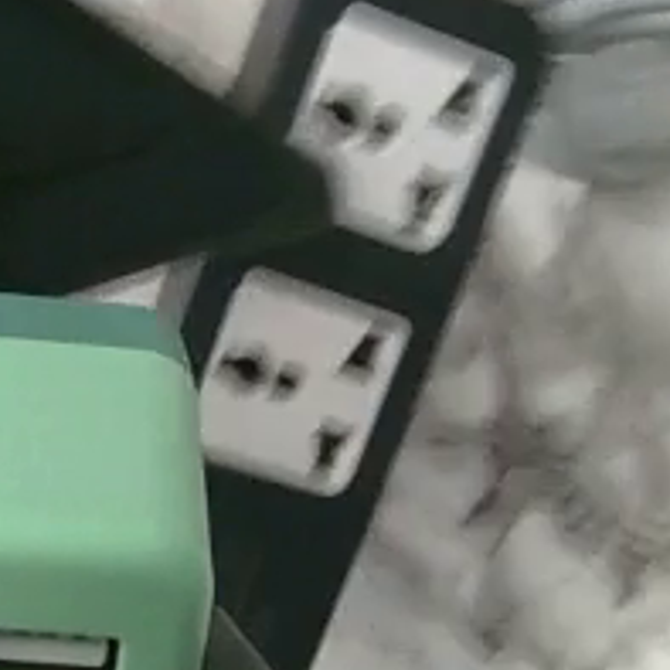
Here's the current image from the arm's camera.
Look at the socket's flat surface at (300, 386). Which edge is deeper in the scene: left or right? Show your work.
Normal (right, down, forward): [0.29, 0.19, -0.94]
Result: the right edge
